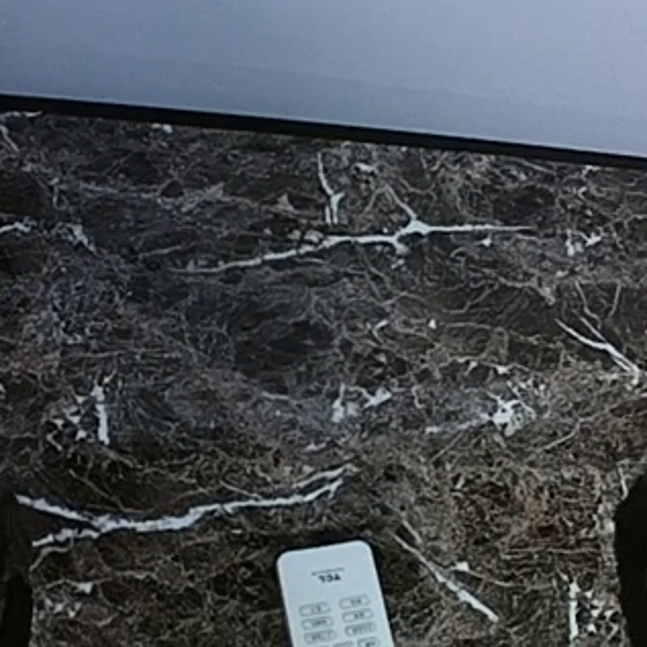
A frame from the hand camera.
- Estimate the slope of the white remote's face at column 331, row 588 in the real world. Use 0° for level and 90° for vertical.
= 1°
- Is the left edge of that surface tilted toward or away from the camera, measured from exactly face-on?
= toward the camera
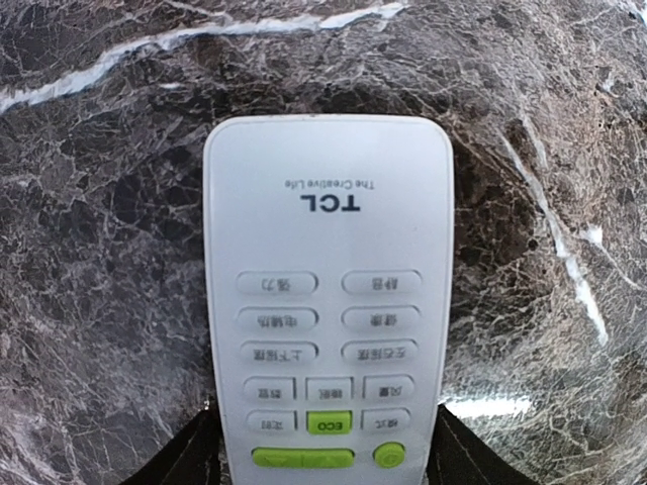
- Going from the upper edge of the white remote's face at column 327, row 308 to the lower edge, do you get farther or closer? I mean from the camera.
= farther
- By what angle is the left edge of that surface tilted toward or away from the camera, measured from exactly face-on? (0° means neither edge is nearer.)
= toward the camera by 2°
